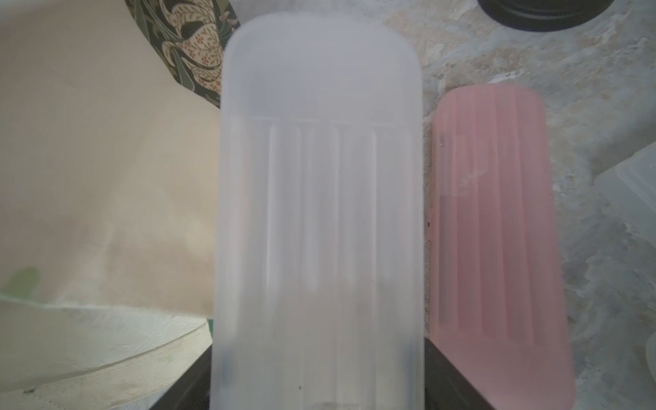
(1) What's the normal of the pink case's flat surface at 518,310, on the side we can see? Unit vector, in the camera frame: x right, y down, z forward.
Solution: [-0.11, -0.25, -0.96]
